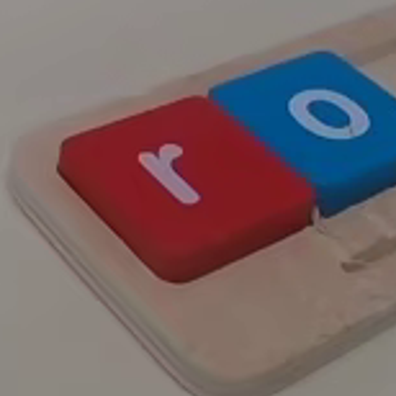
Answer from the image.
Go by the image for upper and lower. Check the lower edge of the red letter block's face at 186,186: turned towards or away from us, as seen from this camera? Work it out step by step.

Normal (right, down, forward): x=0.18, y=-0.75, z=-0.63
Result: towards

